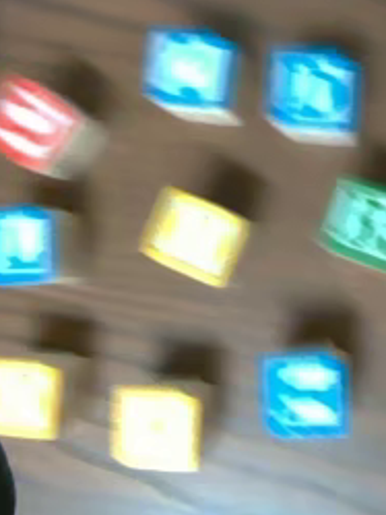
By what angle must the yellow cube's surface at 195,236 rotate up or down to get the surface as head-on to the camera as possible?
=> Turn it down by 2 degrees
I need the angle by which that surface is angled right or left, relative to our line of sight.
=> Left by 16 degrees
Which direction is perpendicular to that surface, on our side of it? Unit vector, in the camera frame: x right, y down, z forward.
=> [-0.28, 0.00, -0.96]
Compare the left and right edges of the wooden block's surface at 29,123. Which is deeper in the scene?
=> The left edge
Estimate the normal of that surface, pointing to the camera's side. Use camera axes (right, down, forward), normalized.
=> [-0.27, 0.02, -0.96]
